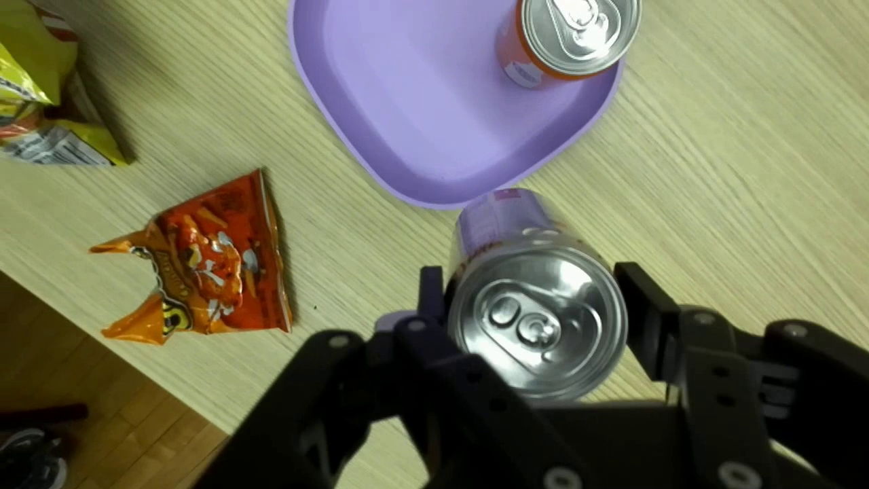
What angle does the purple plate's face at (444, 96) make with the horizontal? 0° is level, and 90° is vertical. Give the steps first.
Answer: Normal (right, down, forward): (-0.04, 0.24, -0.97)
Up: (-0.04, 0.25, -0.97)
Result: 0°.
